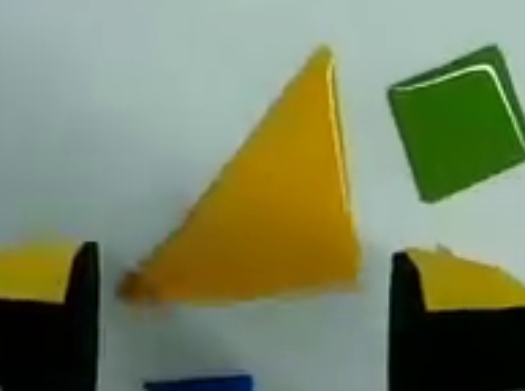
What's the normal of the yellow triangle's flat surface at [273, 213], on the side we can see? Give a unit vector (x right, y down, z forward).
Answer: (-0.04, 0.18, -0.98)
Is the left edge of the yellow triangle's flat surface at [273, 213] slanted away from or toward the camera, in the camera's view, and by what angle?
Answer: 1° away.
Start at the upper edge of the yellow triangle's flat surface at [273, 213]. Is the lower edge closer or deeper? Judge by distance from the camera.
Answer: Deeper.
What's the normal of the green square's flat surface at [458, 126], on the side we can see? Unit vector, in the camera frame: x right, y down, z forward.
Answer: (-0.05, 0.18, -0.98)
